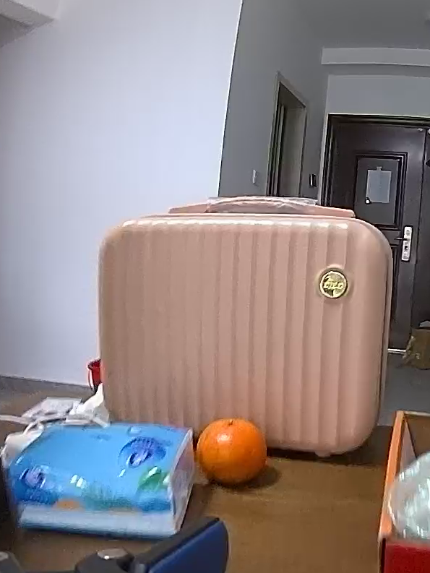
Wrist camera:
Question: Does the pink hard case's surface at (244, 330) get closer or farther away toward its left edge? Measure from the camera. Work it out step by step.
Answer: Normal (right, down, forward): x=-0.35, y=0.07, z=-0.93
Result: farther away

